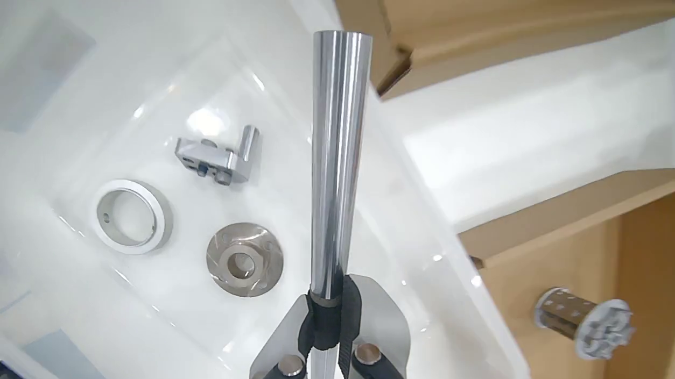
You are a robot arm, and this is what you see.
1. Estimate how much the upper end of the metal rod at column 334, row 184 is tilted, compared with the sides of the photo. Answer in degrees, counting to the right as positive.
3
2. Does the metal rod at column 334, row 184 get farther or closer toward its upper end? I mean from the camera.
Closer.
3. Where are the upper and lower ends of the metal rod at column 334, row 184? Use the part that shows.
column 343, row 31 and column 327, row 302
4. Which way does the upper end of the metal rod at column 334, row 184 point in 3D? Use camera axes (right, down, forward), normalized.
[0.07, -0.96, -0.27]
